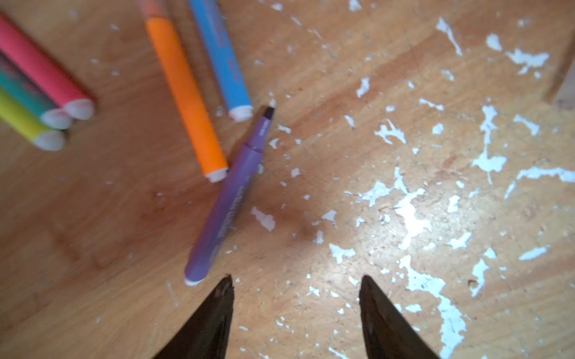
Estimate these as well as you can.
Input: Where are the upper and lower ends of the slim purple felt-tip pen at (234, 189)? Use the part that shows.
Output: (272, 107) and (189, 285)
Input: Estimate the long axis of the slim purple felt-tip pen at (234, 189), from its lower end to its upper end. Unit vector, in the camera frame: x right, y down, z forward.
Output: x=0.47, y=-0.87, z=-0.15
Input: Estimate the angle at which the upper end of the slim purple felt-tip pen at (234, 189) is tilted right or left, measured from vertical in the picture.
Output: right by 25°
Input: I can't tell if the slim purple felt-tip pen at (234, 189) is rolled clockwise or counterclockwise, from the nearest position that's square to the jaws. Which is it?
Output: clockwise
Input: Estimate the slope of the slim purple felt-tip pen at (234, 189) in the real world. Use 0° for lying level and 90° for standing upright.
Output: 2°
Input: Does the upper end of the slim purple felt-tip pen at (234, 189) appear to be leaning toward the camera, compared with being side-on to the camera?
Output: yes
